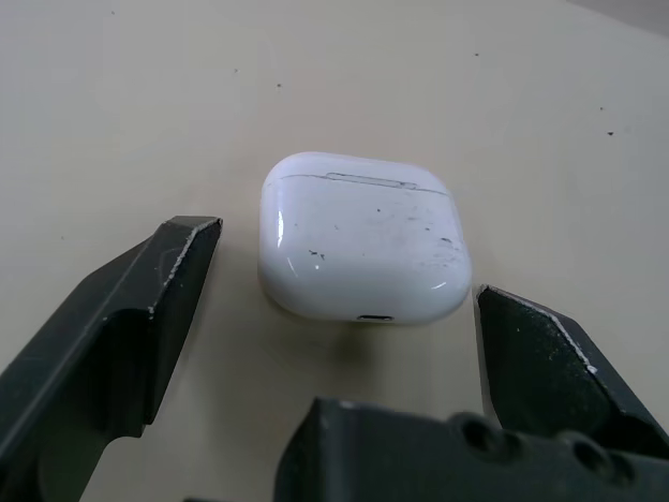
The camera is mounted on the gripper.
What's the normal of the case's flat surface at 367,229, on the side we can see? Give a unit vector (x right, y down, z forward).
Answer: (0.13, -0.55, -0.82)
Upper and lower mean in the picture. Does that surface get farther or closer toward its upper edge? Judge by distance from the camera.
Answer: farther
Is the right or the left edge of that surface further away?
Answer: right
